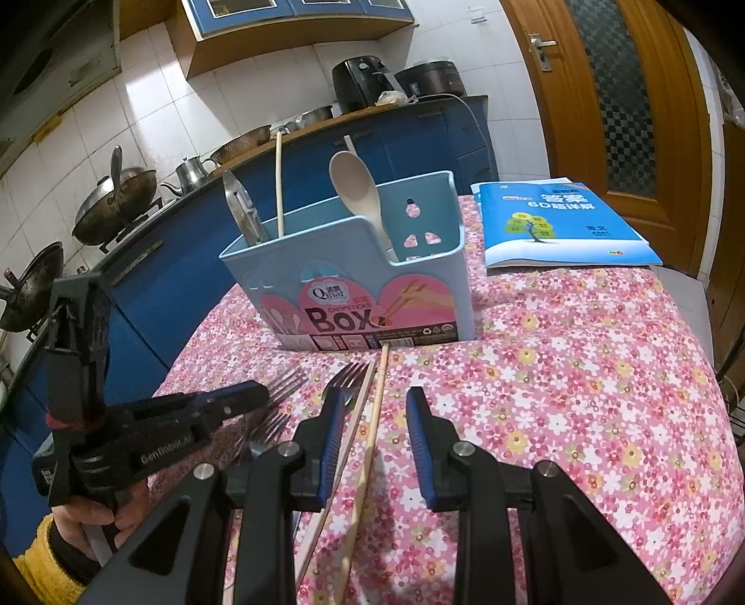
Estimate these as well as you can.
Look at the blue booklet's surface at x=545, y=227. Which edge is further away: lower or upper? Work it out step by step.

Normal (right, down, forward): x=-0.25, y=-0.79, z=-0.56
Result: Upper.

